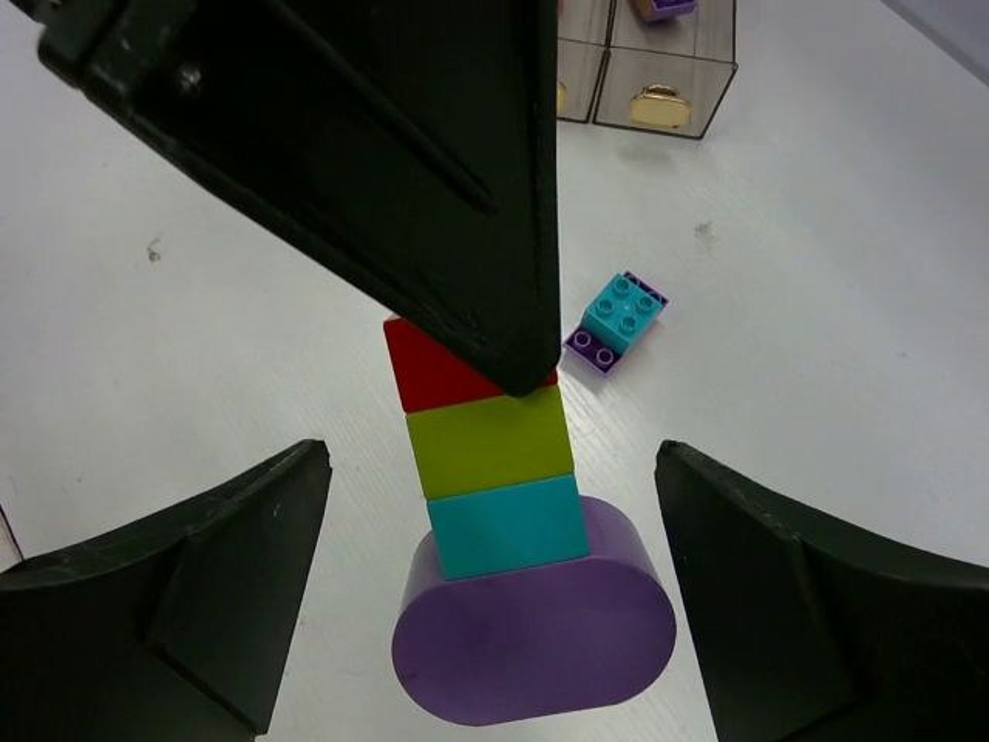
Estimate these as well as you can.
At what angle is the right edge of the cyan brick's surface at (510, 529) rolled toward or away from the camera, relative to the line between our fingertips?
Toward by 1°
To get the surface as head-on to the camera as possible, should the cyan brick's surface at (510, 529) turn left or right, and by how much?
Turn it right by 1°
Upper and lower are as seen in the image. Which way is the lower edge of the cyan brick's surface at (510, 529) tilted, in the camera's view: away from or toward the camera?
Away
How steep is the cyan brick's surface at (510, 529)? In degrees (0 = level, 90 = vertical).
29°
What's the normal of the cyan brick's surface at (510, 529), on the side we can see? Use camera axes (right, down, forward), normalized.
x=-0.03, y=0.15, z=-0.99
